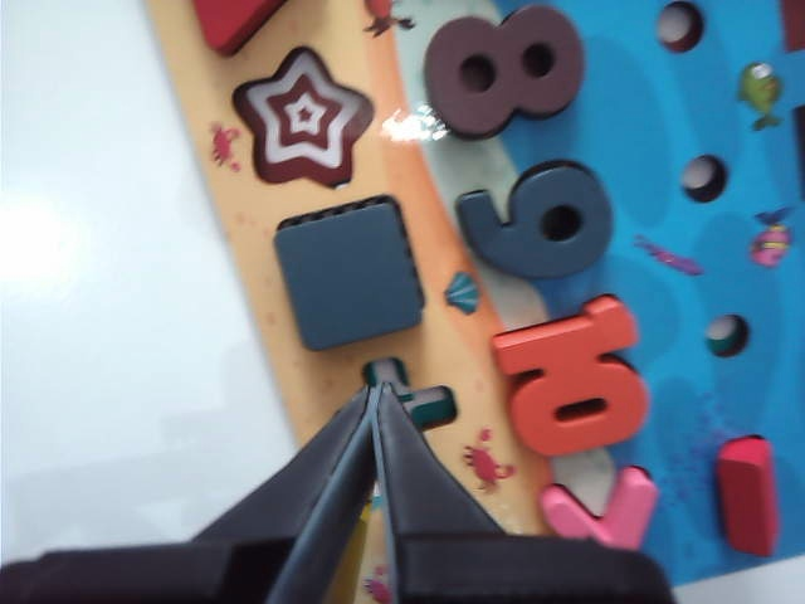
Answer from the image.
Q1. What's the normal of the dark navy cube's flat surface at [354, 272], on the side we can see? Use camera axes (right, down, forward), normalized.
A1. x=0.03, y=0.22, z=-0.98

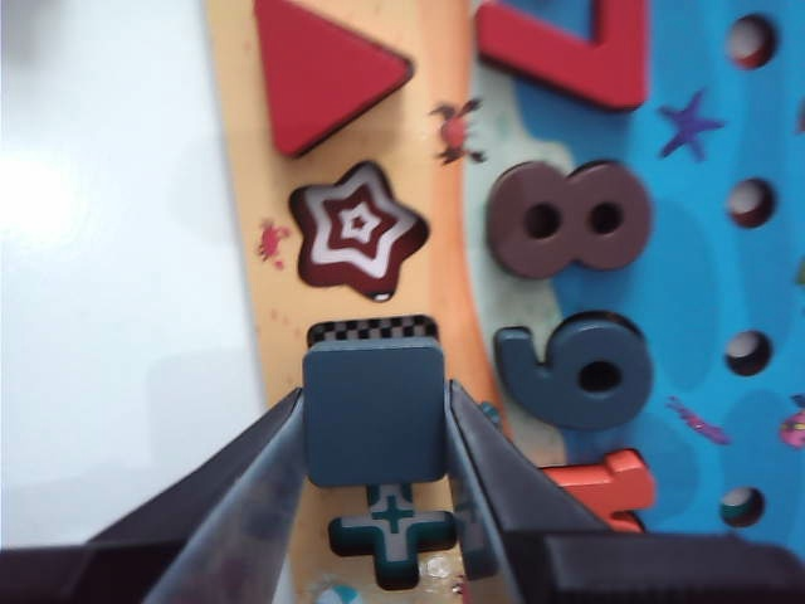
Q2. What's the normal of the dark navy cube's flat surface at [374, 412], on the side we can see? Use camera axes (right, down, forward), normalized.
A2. x=0.01, y=0.09, z=-1.00

